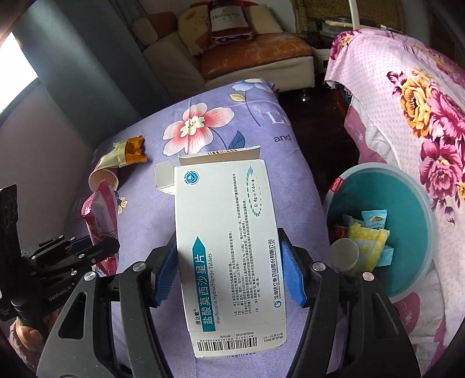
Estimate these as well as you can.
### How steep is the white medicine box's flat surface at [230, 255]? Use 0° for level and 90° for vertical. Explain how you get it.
Normal (right, down, forward): [0.06, -0.33, -0.94]
Up: [-0.30, -0.49, -0.82]
Result: 24°

